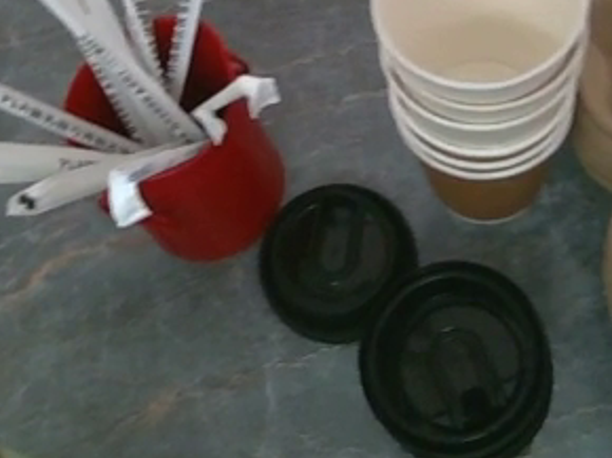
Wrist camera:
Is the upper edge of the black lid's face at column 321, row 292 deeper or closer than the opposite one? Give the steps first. Normal (right, down, forward): [-0.20, -0.36, -0.91]
Result: Deeper
